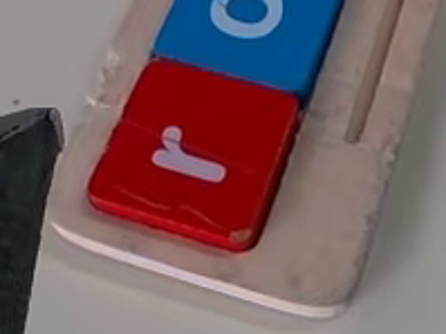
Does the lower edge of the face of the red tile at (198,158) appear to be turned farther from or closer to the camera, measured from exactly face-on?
Closer to the camera
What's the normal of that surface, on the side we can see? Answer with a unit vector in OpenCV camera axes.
[-0.08, -0.39, -0.92]
